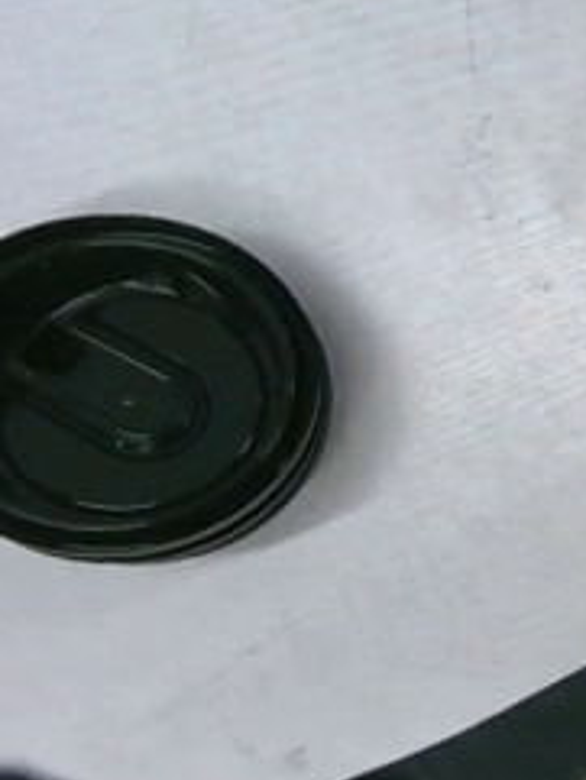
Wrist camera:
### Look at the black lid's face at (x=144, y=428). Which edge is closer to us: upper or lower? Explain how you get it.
Normal (right, down, forward): [-0.06, -0.25, -0.97]
Result: lower

